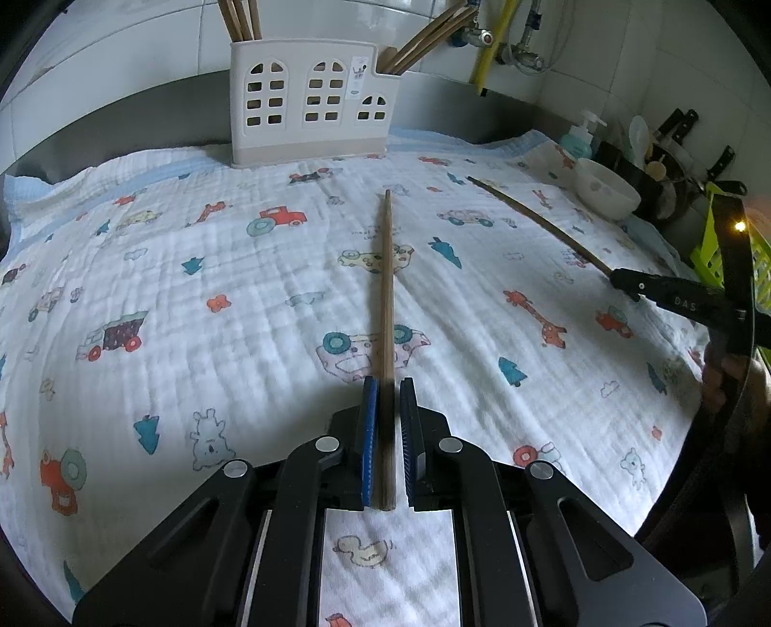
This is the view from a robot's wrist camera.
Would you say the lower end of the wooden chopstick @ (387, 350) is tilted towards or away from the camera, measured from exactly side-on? towards
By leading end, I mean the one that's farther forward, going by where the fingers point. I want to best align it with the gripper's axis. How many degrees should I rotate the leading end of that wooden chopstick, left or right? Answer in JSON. {"turn": "none", "degrees": 0}
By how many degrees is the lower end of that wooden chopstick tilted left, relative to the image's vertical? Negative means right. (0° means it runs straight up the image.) 0
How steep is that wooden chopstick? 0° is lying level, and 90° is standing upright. 1°
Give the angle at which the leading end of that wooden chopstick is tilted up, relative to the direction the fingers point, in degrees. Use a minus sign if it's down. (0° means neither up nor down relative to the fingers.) 34
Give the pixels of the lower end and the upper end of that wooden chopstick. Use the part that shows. (387, 510) and (387, 189)
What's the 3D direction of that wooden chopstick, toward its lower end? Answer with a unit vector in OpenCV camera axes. (-0.01, 0.76, -0.65)
